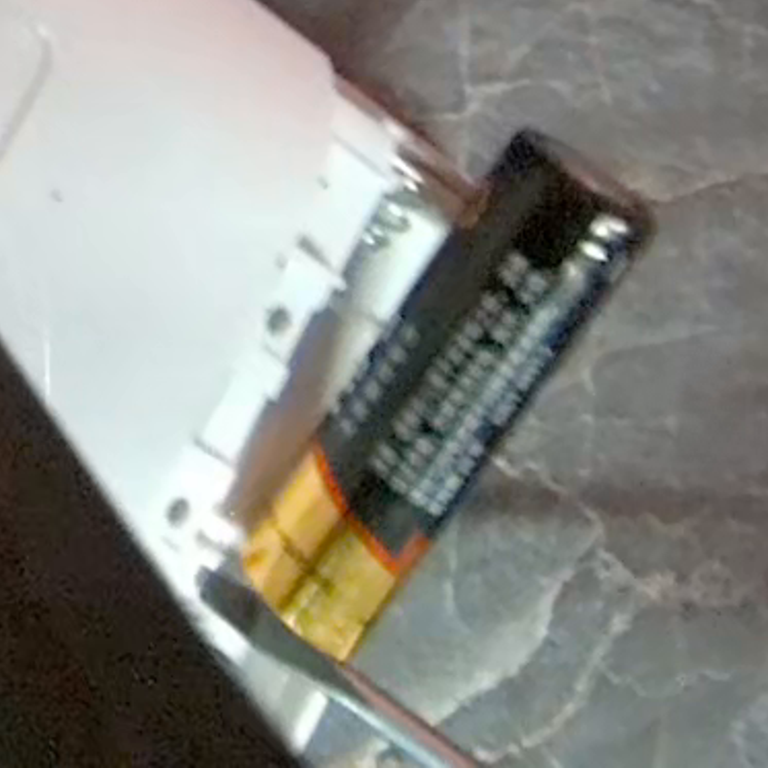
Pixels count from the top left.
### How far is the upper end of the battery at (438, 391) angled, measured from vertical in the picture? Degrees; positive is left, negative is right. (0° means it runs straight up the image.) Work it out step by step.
Ends: upper (583, 162); lower (290, 626)
Result: -32

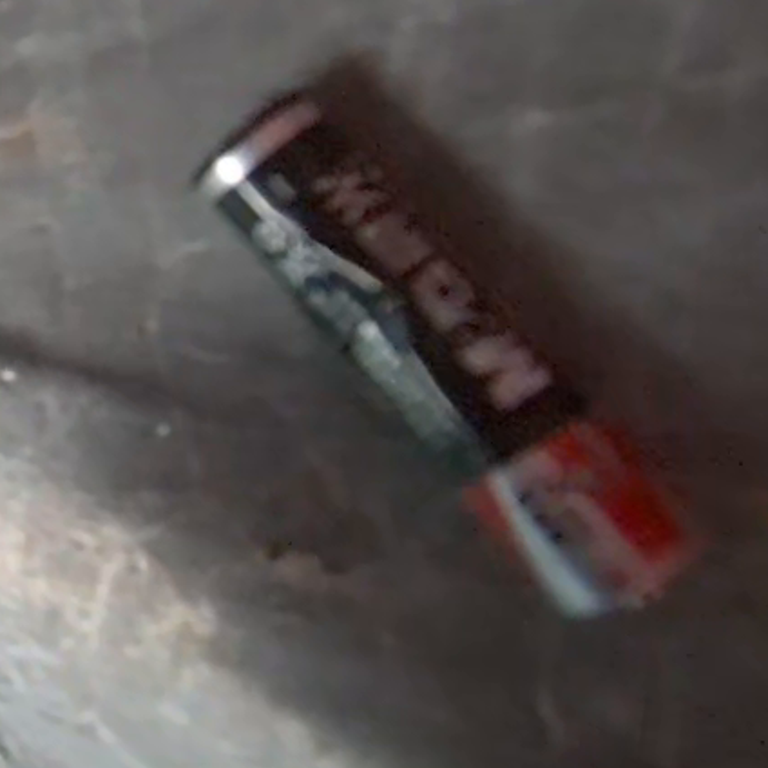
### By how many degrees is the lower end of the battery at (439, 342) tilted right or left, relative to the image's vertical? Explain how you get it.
Ends: lower (651, 600); upper (253, 118)
Result: Right by 40°

